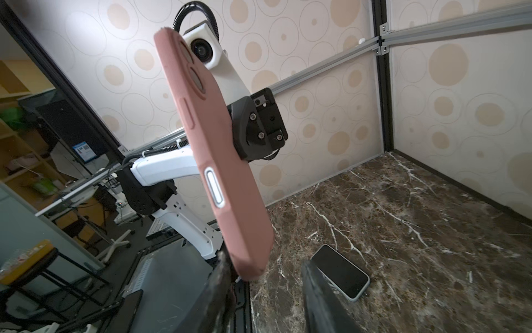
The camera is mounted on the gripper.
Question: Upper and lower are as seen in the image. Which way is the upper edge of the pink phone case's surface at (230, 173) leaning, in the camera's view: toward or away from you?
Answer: Away.

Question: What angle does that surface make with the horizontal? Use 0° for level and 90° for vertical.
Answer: 86°.

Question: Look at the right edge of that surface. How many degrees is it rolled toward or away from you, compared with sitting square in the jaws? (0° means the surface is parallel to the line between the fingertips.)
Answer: Away by 65°.

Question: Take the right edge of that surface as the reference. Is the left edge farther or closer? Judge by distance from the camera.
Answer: Closer.

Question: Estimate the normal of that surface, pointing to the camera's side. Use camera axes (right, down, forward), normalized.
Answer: x=0.90, y=-0.40, z=-0.16

